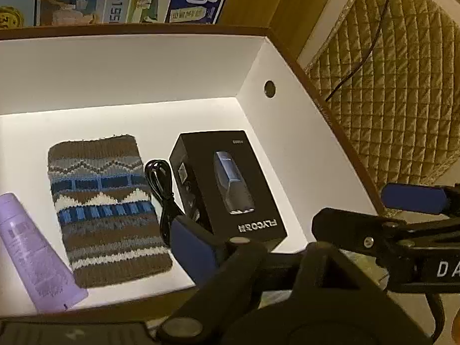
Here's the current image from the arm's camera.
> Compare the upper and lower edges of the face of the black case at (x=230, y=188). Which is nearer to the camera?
lower
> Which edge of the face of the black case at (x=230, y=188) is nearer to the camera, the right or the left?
left
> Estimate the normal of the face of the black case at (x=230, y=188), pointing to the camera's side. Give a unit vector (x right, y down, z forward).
(0.41, -0.54, -0.73)
